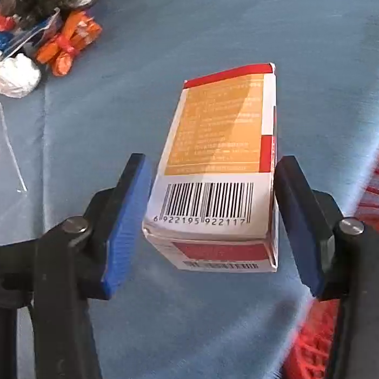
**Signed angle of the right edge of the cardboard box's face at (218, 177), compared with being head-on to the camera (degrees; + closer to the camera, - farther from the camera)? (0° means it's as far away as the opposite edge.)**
11

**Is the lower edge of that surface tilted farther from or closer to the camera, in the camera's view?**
closer

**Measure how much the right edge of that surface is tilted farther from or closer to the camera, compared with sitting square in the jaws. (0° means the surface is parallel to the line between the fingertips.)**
closer by 11 degrees

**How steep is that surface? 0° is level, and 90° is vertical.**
13 degrees

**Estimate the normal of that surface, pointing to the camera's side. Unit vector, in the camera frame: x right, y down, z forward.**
[-0.23, -0.46, -0.86]

